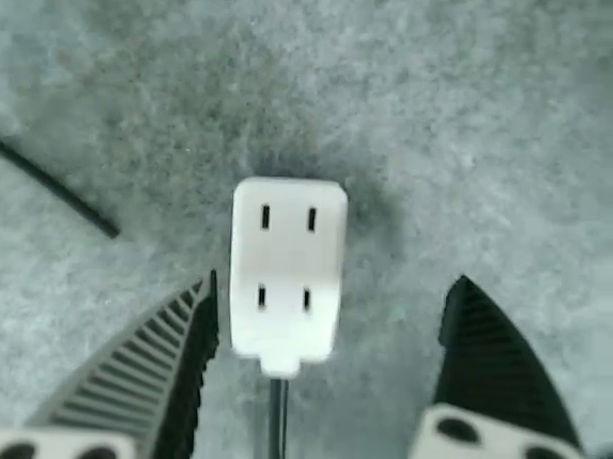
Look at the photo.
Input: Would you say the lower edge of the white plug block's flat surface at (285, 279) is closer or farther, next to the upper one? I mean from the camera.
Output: farther
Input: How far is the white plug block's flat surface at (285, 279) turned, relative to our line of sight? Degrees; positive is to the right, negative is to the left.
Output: -7
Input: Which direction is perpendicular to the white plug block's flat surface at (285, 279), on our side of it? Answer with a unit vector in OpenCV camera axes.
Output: x=-0.06, y=0.29, z=-0.96
